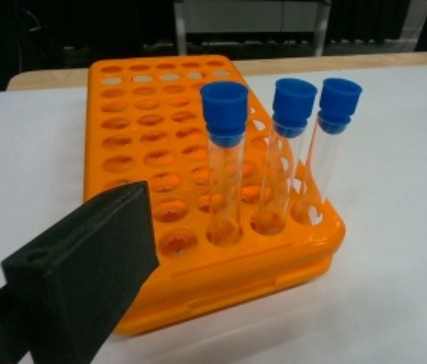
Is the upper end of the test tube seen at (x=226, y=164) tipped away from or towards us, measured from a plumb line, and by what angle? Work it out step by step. Ends: upper (x=227, y=82); lower (x=224, y=245)
Axis, lower to upper (right, down, forward): x=-0.01, y=-0.70, z=-0.71
Up: x=-0.03, y=-0.75, z=-0.66
Result: 4 degrees towards us
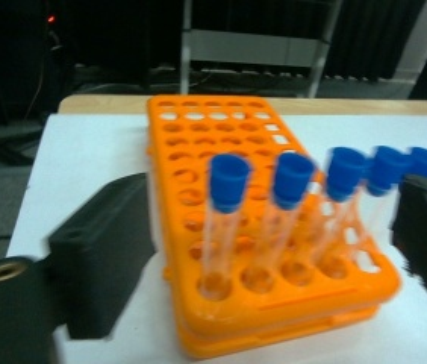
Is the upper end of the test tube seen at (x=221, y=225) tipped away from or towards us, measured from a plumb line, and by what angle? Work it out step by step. Ends: upper (x=230, y=154); lower (x=212, y=299)
Axis, lower to upper (right, down, forward): x=0.08, y=-0.78, z=-0.62
Up: x=0.10, y=-0.78, z=-0.62
Result: 1 degree towards us
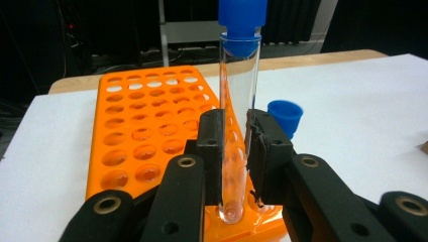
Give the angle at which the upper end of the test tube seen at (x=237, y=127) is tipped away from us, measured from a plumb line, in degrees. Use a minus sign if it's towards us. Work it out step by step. Ends: upper (x=242, y=33); lower (x=231, y=223)
Axis, lower to upper (right, down, forward): x=0.00, y=-0.90, z=-0.43
Up: x=0.05, y=-0.79, z=-0.61
Result: 11
